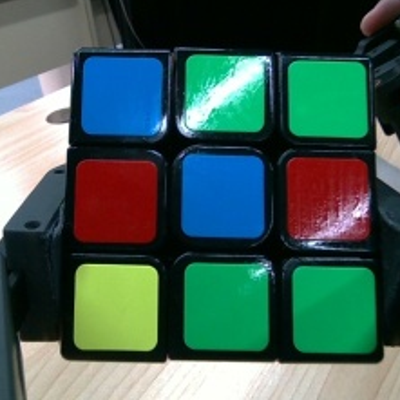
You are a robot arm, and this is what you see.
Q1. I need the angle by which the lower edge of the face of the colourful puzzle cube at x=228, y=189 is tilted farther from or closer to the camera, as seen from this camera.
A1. 6 deg closer.

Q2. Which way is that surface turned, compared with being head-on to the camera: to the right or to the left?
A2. Right.

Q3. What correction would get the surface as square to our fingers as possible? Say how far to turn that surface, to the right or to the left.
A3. 0 deg.

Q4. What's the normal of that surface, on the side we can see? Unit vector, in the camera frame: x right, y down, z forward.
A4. [0.08, -0.07, -0.99]

